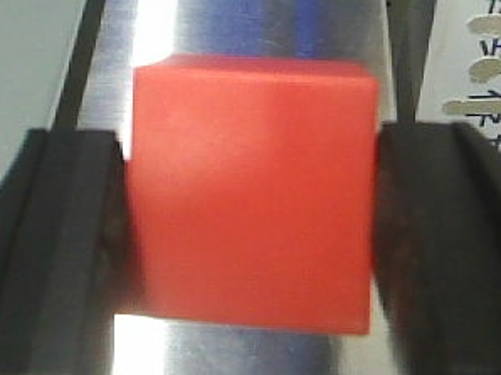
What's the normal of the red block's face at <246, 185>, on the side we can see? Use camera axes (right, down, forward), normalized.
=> (-0.07, 0.32, -0.95)
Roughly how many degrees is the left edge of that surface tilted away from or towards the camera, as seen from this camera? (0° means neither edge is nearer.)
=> Away from the camera by 5°.
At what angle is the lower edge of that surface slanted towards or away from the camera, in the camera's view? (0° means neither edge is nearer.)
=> Away from the camera by 18°.
